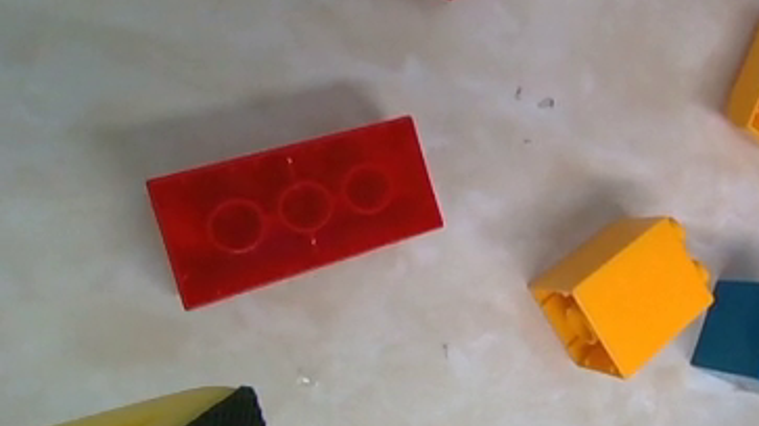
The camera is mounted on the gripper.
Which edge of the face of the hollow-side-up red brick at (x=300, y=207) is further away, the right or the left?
The right edge.

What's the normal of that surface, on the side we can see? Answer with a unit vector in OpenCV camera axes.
(0.25, -0.01, -0.97)

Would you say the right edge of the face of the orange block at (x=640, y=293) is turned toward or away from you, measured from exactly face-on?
Away from me.

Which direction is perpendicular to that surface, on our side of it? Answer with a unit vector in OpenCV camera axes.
(0.21, -0.04, -0.98)

